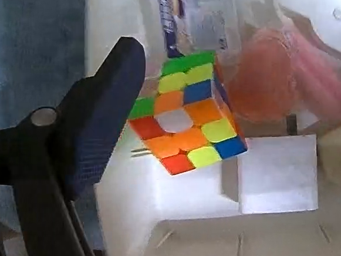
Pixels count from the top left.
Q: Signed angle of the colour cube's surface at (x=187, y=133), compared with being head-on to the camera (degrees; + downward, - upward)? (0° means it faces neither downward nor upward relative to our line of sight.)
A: 43
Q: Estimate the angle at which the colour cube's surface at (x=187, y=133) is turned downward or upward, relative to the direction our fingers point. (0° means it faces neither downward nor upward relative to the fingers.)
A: 1° upward
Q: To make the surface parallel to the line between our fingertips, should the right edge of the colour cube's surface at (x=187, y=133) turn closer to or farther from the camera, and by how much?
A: turn it 8° closer to the camera
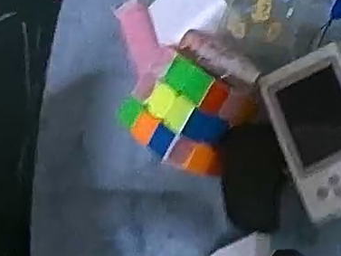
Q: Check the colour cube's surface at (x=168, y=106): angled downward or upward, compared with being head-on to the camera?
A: upward
